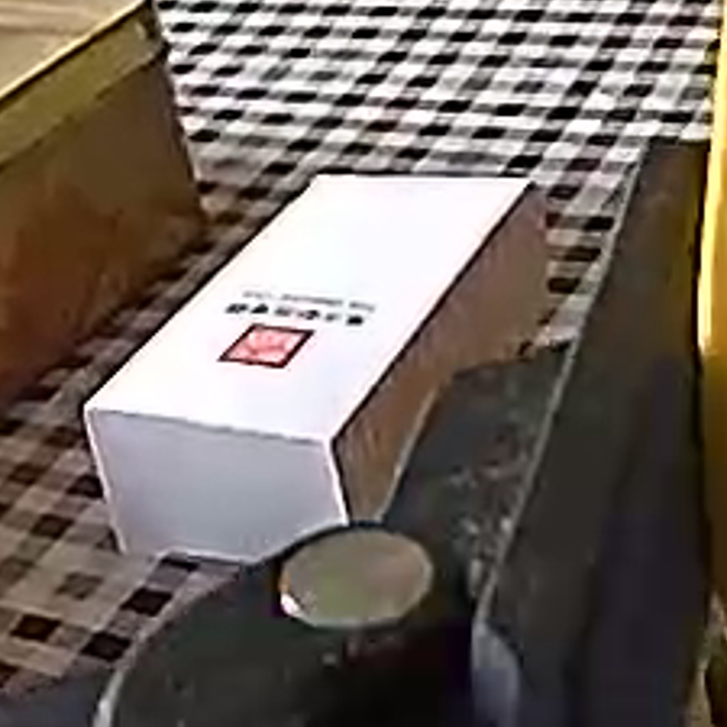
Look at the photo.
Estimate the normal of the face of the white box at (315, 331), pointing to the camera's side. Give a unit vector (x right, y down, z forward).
x=-0.19, y=-0.84, z=-0.50
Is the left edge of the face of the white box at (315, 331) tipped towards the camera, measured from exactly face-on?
No.
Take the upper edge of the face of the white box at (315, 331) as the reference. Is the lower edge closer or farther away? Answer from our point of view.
Closer.
